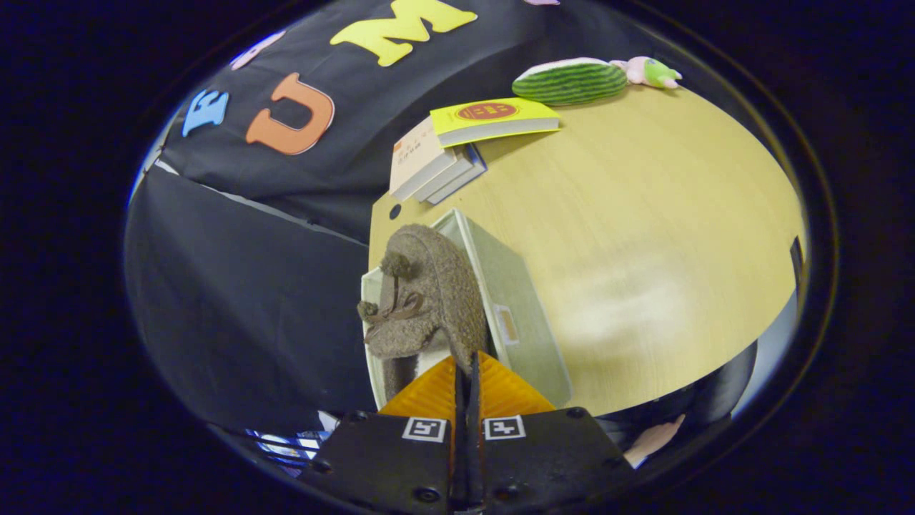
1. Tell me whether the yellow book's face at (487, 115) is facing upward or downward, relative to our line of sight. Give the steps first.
Normal (right, down, forward): x=-0.20, y=-0.46, z=-0.86
Result: Upward
